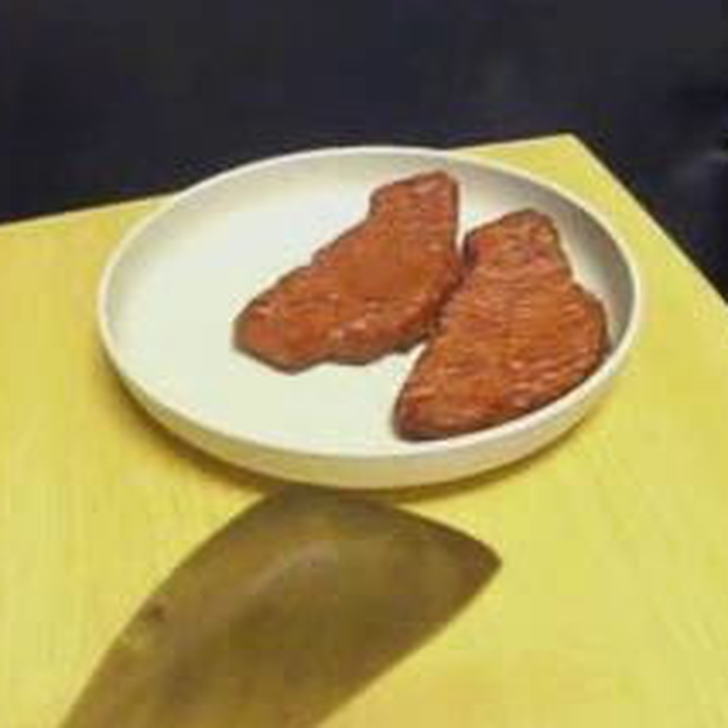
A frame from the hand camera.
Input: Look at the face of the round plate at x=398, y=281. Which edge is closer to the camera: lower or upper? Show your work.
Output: Normal (right, down, forward): [-0.10, -0.74, -0.66]
Result: lower
